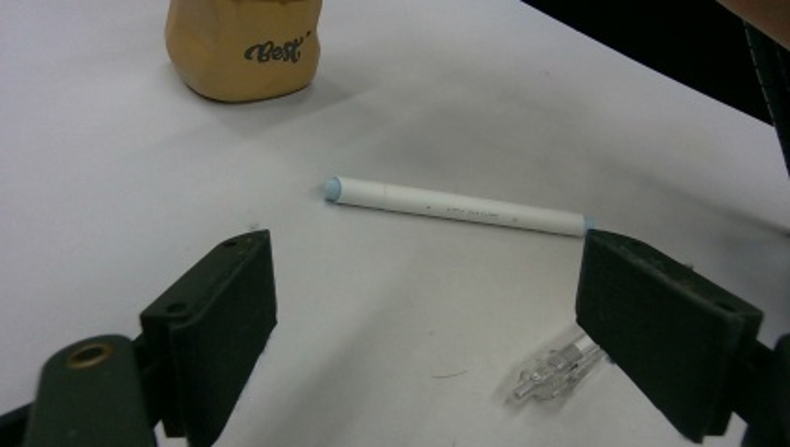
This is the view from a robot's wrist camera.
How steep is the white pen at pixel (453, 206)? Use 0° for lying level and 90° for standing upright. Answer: 1 degree
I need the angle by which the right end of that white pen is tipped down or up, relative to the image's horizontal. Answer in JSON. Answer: {"direction": "down", "degrees": 8}
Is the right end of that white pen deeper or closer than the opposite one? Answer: deeper
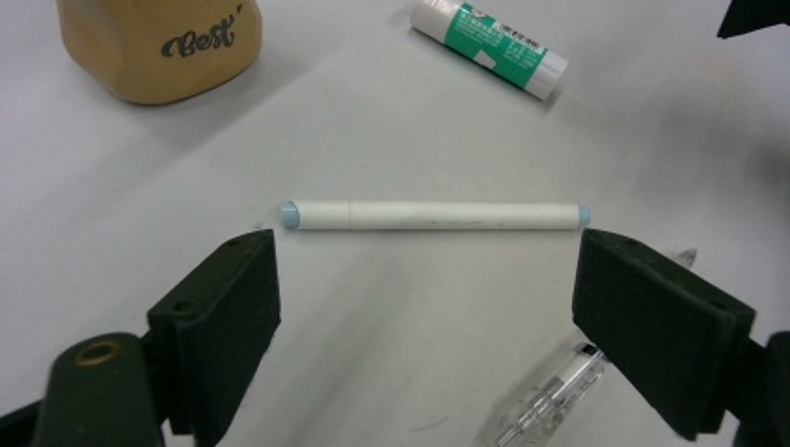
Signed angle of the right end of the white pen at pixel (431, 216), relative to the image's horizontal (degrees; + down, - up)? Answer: 0
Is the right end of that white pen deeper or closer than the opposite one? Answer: deeper
